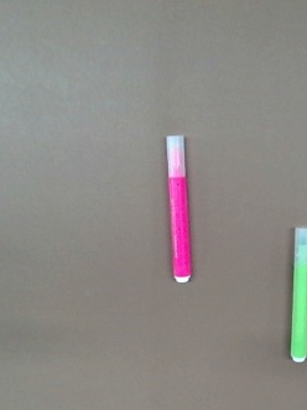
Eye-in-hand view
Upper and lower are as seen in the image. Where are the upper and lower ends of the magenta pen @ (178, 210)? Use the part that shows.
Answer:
(175, 135) and (182, 281)
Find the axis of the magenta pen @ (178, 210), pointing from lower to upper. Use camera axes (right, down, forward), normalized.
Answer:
x=-0.05, y=-1.00, z=-0.07
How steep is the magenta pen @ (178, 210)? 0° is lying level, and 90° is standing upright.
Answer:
1°
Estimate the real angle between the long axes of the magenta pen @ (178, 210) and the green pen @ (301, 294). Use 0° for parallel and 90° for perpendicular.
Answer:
3°
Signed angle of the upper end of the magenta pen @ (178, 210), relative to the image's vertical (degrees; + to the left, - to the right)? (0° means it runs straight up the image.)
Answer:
3
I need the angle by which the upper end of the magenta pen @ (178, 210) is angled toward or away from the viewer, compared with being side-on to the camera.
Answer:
5° toward
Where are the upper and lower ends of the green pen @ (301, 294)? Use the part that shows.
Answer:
(304, 227) and (298, 362)
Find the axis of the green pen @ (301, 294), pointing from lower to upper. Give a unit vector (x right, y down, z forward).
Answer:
x=-0.04, y=-0.99, z=-0.11
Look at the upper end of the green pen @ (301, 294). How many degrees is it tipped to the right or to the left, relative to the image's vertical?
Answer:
3° right
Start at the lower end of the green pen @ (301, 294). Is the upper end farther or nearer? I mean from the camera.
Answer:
nearer
